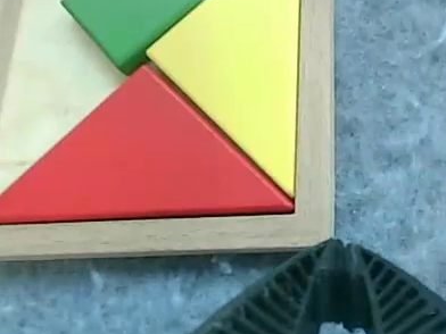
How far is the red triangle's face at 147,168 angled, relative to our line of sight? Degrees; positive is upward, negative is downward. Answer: 17
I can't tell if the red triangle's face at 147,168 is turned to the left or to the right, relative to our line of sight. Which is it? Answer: To the left
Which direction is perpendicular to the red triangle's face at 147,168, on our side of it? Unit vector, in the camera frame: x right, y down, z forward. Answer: x=-0.33, y=-0.26, z=-0.91
